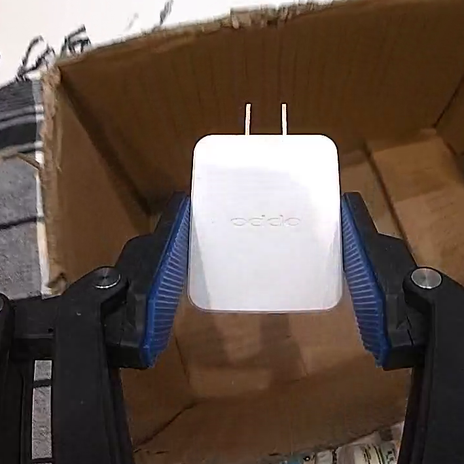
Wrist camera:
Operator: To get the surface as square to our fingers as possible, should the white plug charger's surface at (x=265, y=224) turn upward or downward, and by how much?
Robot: turn it 41° down
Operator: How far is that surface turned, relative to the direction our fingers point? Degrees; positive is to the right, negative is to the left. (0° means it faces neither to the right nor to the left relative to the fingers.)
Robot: 0
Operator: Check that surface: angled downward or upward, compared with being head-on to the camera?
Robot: up
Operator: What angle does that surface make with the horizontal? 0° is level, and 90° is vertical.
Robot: 9°
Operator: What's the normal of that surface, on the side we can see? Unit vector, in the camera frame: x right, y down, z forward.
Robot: (-0.07, -0.12, -0.99)
